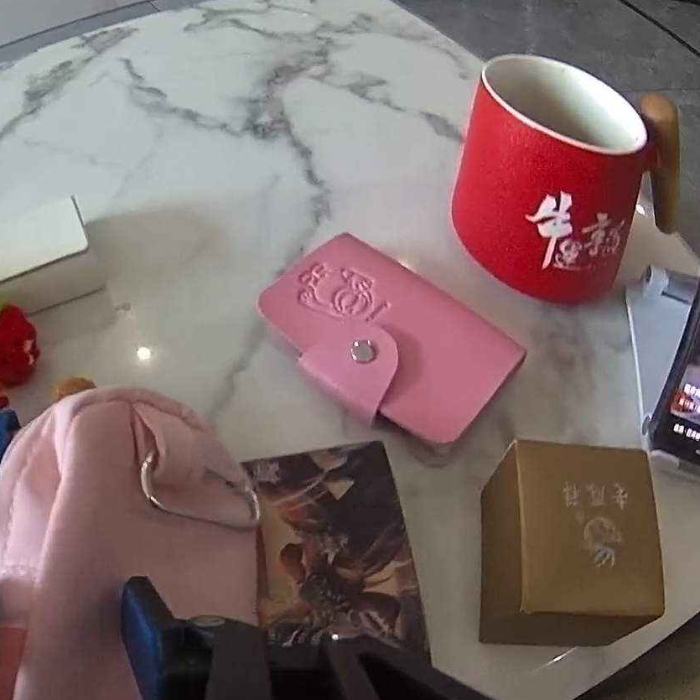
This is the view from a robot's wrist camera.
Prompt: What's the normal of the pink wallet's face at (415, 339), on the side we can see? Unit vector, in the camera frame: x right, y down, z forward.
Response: [0.09, -0.61, -0.79]

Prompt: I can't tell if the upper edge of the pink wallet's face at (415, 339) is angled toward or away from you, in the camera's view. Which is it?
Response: away

